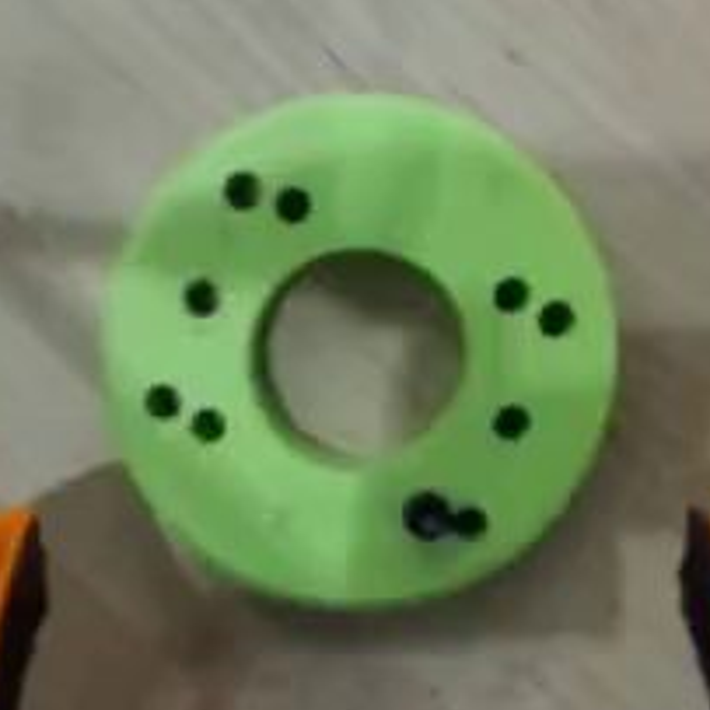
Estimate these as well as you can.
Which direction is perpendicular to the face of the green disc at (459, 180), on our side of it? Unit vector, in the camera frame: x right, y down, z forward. (-0.01, -0.03, -1.00)
